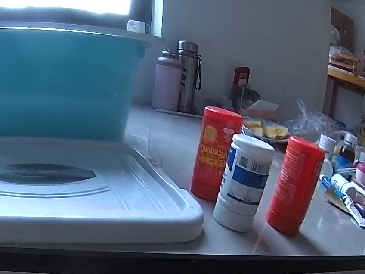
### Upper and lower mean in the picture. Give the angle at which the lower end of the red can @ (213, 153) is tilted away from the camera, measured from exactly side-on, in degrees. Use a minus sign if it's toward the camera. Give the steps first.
Ends: lower (201, 198); upper (222, 108)
Axis, upper to lower (right, down, forward): [-0.23, 0.95, 0.21]
Result: 13

